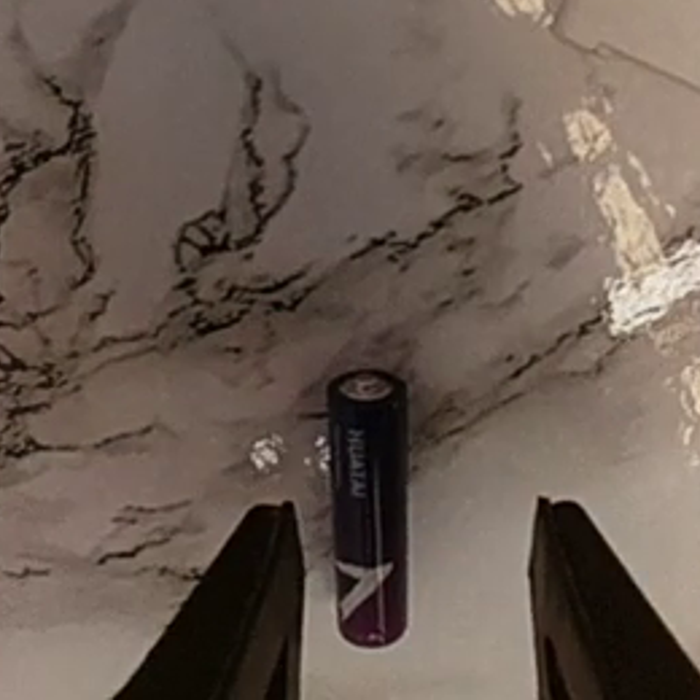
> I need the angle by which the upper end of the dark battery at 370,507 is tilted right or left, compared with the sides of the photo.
left by 2 deg
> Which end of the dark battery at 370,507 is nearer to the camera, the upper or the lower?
upper
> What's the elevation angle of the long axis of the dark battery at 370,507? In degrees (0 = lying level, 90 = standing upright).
3 deg
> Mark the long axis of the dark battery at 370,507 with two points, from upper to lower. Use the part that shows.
366,370 and 375,645
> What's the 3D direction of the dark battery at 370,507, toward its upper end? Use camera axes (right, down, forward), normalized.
x=-0.03, y=-0.93, z=-0.37
